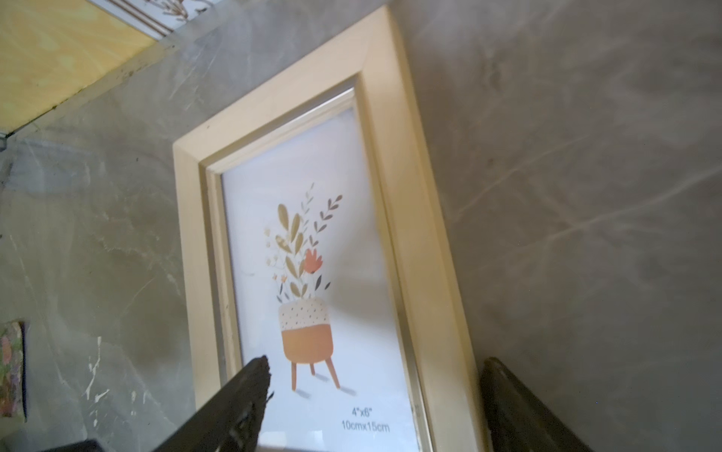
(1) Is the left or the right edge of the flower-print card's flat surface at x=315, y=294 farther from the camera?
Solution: Left
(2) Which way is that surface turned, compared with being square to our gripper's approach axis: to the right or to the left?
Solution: Left
